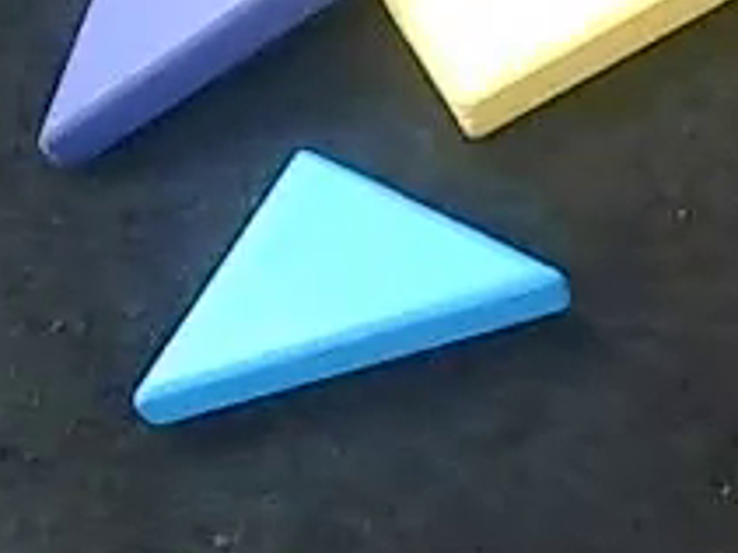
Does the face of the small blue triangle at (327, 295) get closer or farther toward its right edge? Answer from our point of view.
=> closer
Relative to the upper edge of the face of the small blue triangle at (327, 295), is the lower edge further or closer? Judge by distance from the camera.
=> closer
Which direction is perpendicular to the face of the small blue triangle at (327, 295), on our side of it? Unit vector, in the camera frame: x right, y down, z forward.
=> (-0.22, -0.39, -0.89)
